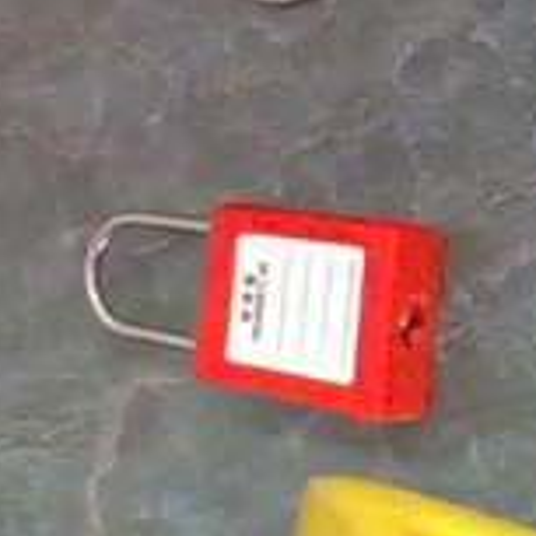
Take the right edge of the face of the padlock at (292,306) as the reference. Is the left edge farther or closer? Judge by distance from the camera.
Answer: Farther
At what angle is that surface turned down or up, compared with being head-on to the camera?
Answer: Up by 1 deg
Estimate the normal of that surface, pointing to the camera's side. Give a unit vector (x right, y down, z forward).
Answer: (-0.54, -0.03, -0.84)
